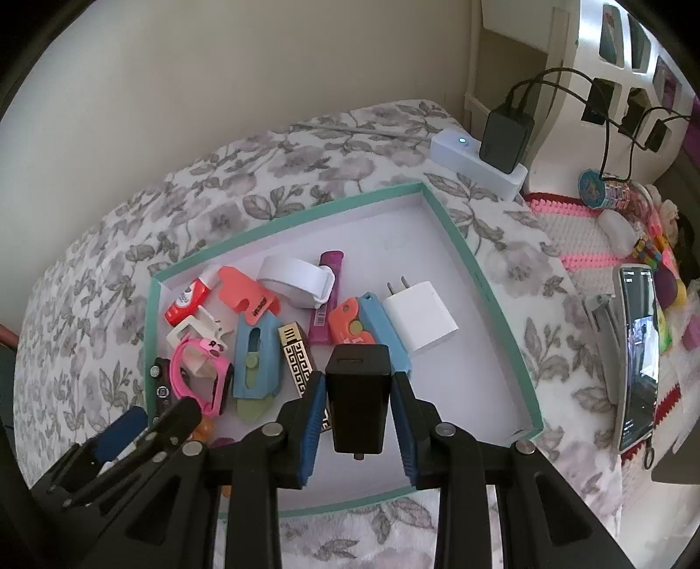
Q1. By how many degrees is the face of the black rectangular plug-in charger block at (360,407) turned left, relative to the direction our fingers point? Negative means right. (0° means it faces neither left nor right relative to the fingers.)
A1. 0

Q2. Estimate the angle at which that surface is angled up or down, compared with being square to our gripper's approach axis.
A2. Down by 8 deg

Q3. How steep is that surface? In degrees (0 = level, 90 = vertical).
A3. 46 deg

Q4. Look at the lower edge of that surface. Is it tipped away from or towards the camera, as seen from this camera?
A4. Away from the camera

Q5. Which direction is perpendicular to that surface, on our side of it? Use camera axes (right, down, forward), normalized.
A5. x=-0.02, y=0.30, z=-0.95

